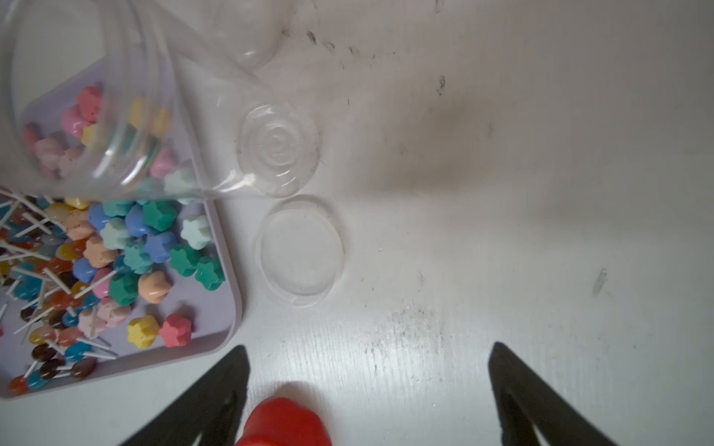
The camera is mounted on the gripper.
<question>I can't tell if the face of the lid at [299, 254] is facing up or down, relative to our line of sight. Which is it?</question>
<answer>Down.</answer>
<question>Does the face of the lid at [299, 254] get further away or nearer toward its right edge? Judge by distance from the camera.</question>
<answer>Nearer.</answer>
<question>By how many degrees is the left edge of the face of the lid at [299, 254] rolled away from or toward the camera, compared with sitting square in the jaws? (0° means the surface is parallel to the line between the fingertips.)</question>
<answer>Away by 11 deg.</answer>
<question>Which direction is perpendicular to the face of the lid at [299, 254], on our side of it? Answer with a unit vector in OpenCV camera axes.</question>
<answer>x=-0.22, y=0.08, z=-0.97</answer>
